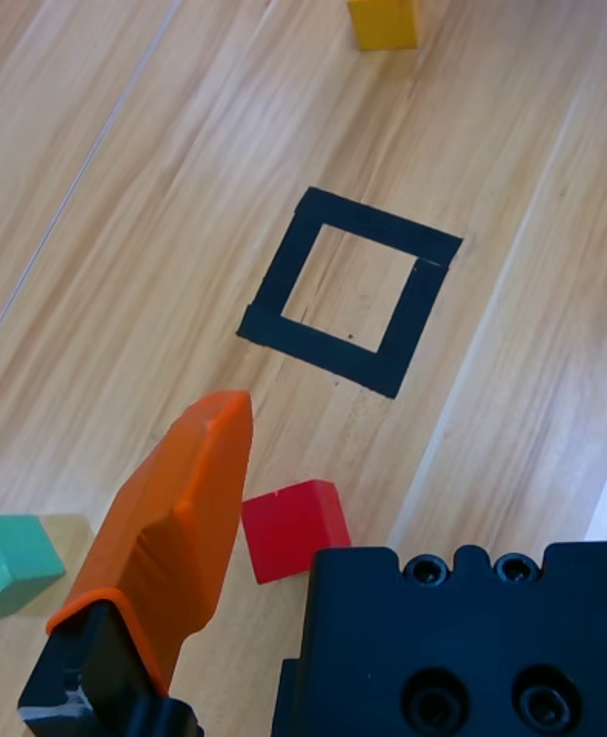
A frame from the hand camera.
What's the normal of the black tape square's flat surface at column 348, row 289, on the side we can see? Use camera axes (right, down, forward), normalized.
(-0.28, -0.23, -0.93)
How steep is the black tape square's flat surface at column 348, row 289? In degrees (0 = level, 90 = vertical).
0 degrees
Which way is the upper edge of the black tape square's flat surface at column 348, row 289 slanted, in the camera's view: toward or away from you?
away from me
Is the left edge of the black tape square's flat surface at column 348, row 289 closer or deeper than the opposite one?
deeper
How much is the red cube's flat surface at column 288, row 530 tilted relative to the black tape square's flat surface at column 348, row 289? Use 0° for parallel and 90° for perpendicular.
4 degrees
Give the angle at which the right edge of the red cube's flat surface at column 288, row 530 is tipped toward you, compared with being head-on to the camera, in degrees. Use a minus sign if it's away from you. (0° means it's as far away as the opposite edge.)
21
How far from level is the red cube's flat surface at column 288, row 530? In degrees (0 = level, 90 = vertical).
4 degrees
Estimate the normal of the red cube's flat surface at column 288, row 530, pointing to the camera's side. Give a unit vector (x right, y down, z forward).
(-0.33, -0.17, -0.93)
